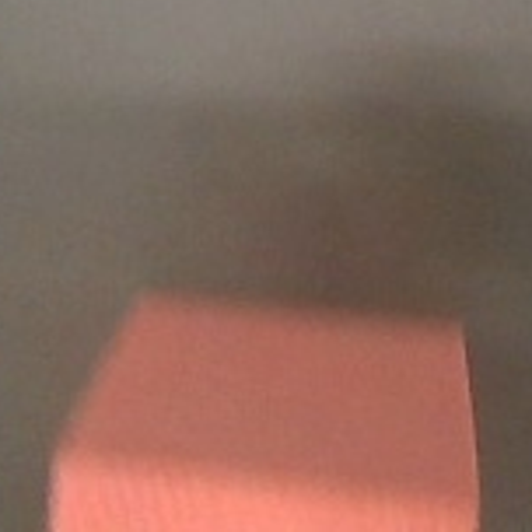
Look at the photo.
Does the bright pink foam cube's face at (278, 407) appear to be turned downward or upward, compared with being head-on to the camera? Upward.
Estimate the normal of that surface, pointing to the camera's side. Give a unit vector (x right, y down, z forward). (0.10, -0.90, -0.43)
